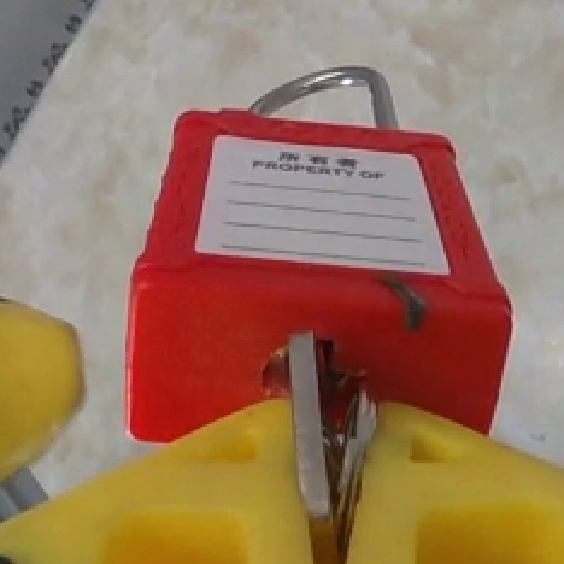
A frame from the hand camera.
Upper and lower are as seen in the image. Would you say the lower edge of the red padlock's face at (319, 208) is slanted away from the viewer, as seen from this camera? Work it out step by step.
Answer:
Normal (right, down, forward): [0.05, -0.84, -0.54]
Result: No
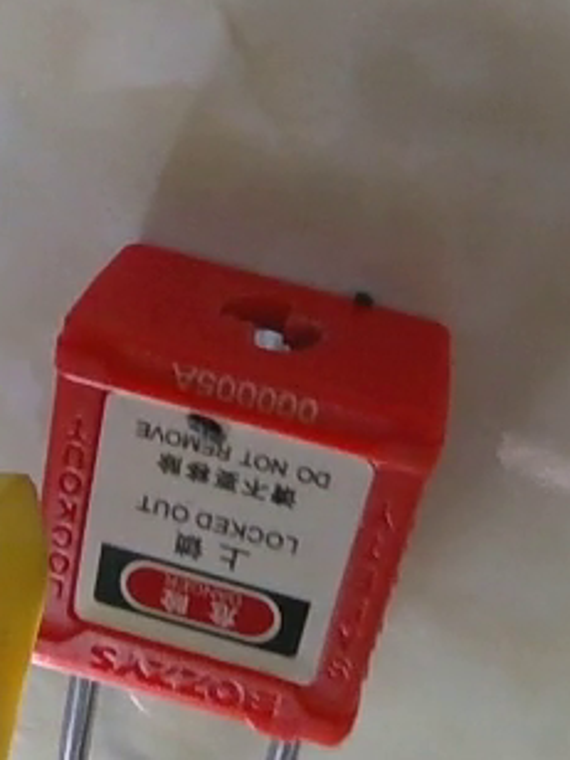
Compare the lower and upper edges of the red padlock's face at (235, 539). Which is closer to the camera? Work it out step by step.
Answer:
Normal (right, down, forward): [-0.17, 0.50, -0.85]
Result: The upper edge
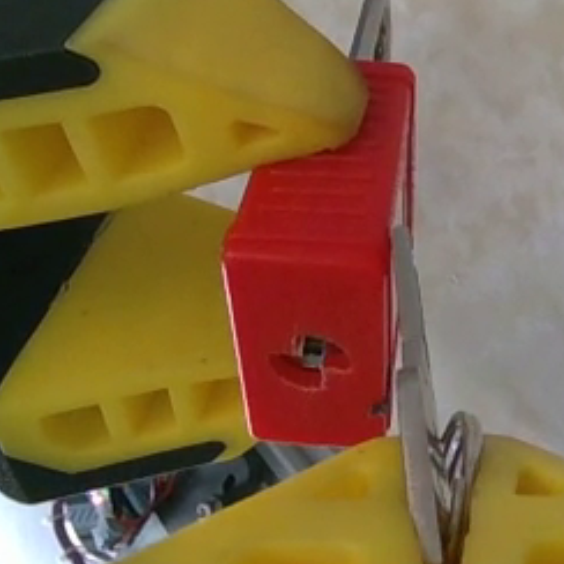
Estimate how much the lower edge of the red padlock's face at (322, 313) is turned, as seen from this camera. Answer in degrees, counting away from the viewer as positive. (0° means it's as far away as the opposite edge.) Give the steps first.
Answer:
Normal (right, down, forward): [-0.17, 0.72, -0.68]
Result: 48
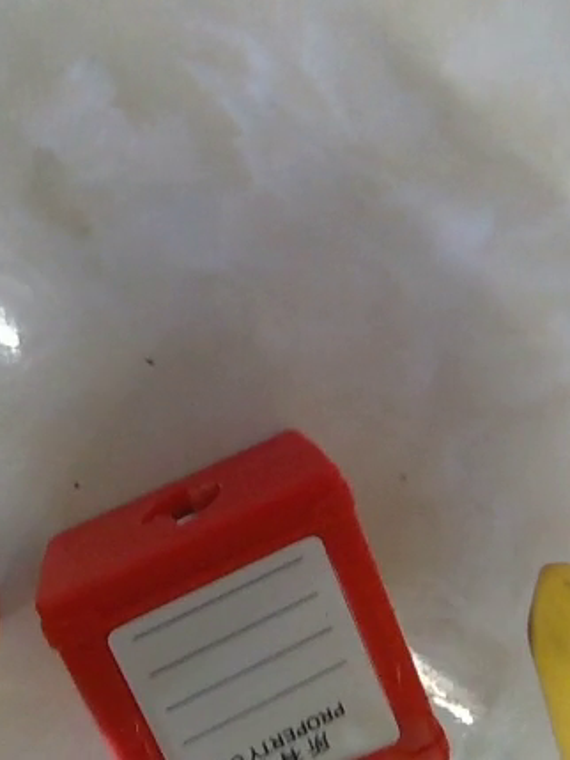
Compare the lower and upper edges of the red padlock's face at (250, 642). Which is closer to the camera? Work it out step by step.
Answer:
Normal (right, down, forward): [0.23, 0.17, -0.96]
Result: The upper edge
